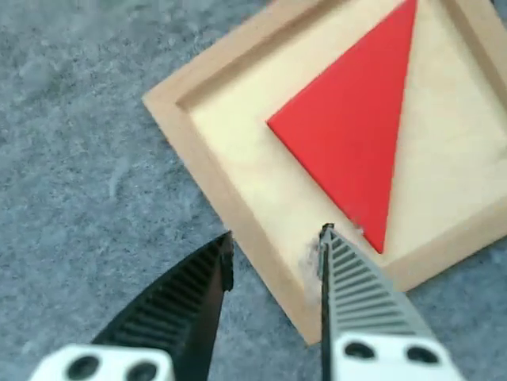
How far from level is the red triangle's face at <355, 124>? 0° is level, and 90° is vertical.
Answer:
4 degrees.
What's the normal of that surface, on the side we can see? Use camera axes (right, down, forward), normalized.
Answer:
(-0.02, 0.14, -0.99)
